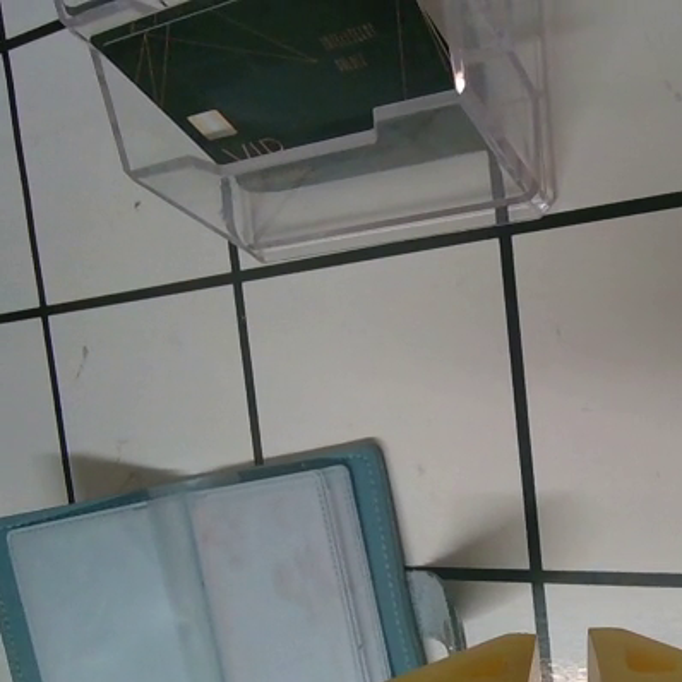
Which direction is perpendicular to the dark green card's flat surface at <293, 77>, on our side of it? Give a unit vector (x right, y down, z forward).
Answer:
[-0.24, 0.86, -0.45]
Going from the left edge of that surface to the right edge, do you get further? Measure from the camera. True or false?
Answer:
false
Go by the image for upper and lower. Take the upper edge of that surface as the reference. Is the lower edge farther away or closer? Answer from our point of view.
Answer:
farther away
